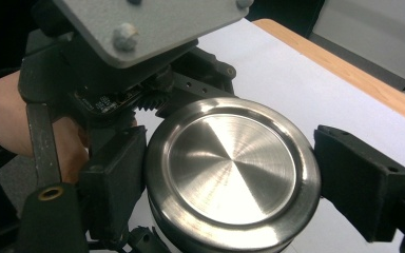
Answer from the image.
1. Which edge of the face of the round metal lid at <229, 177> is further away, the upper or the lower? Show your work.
Normal (right, down, forward): [0.06, -0.58, -0.81]
Result: Upper.
